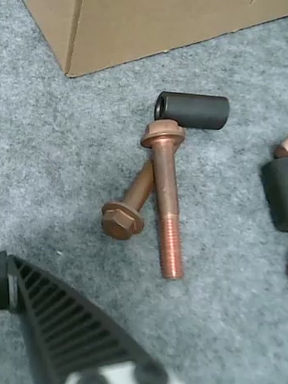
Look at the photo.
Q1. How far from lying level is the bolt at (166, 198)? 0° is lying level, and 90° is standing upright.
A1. 7 degrees.

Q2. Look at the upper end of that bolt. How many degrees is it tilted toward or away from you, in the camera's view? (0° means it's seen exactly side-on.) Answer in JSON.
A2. {"direction": "away", "degrees": 18}

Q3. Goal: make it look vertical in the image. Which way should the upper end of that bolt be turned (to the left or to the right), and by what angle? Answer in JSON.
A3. {"turn": "right", "degrees": 4}

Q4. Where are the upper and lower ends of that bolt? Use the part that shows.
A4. (161, 120) and (172, 278)

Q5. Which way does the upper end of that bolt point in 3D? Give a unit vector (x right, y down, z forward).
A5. [-0.05, -0.95, 0.32]

